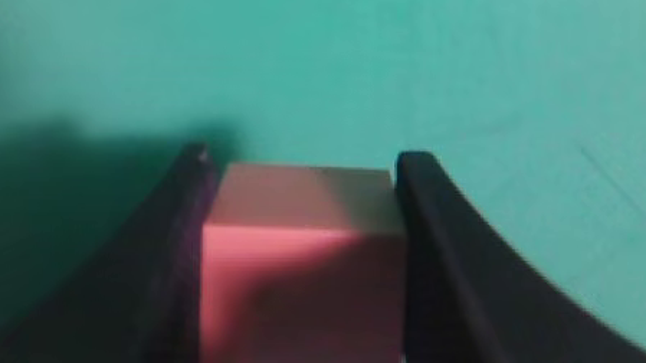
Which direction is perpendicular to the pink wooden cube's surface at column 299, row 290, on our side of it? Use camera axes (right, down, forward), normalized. [0.01, 0.35, -0.94]
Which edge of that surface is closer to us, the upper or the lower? upper
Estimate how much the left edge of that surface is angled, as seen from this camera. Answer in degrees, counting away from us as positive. 1
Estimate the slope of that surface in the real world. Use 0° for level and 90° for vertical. 14 degrees
